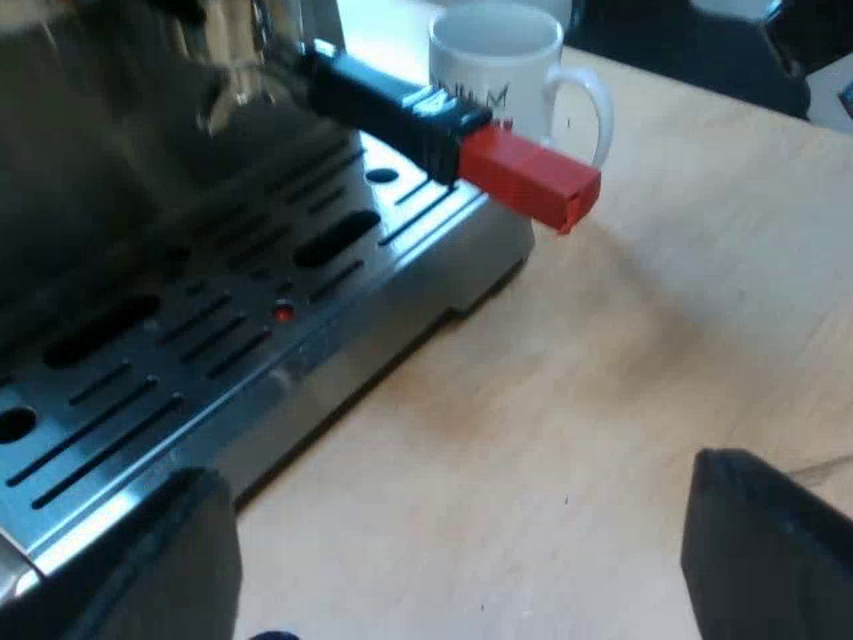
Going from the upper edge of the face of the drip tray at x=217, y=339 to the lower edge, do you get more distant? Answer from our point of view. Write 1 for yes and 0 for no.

0

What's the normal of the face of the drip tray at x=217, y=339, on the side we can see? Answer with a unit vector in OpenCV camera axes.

x=0.01, y=-0.73, z=-0.69

